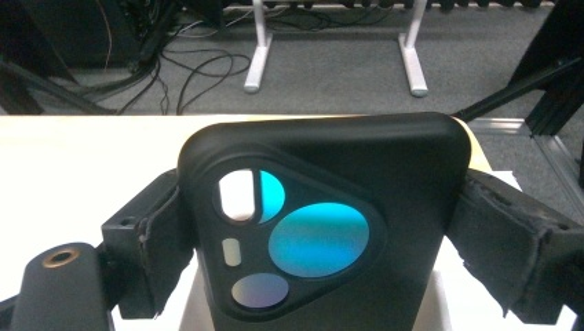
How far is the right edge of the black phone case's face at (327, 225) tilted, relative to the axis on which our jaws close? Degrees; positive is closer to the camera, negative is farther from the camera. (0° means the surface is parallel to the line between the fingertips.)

-5

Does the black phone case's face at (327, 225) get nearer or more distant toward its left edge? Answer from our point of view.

Nearer.

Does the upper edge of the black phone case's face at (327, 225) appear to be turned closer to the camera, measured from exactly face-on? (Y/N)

Y

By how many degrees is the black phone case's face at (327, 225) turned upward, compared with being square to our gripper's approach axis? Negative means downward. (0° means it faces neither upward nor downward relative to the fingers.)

-5

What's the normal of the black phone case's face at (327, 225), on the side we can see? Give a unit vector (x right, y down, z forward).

x=0.09, y=0.39, z=-0.91

